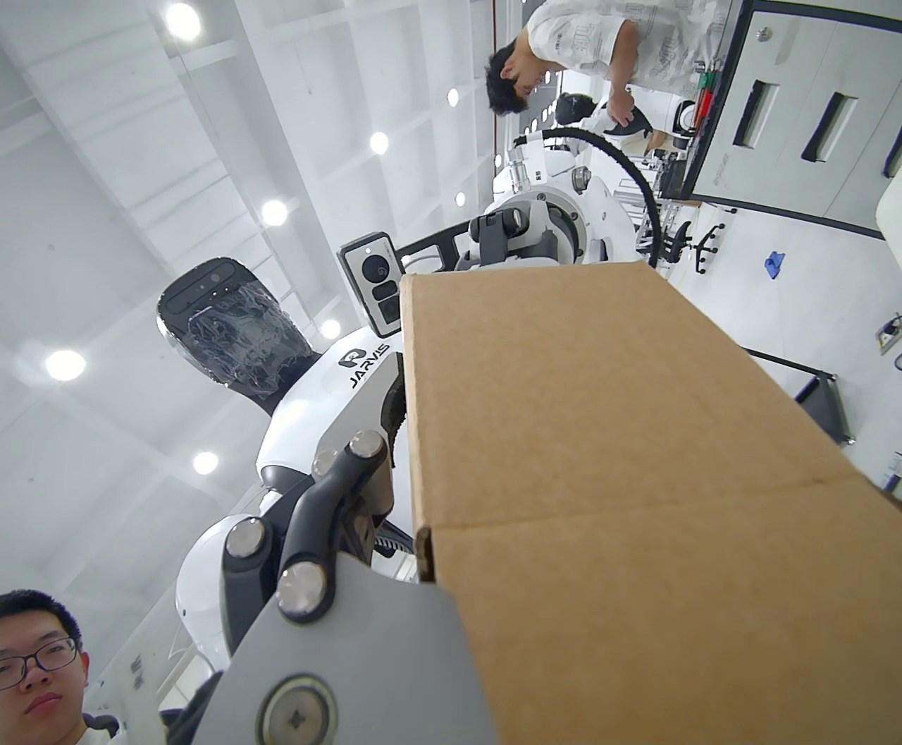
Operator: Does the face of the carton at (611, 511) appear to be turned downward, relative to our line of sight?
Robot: No
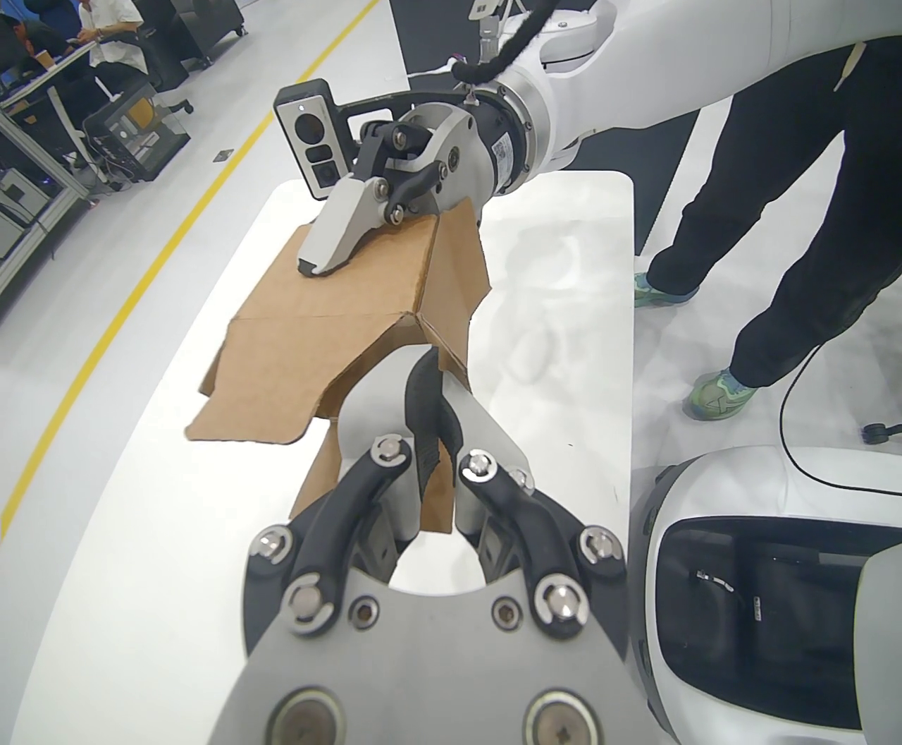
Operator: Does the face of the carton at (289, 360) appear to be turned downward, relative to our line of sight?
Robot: No
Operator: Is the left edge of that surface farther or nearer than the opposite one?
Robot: Farther
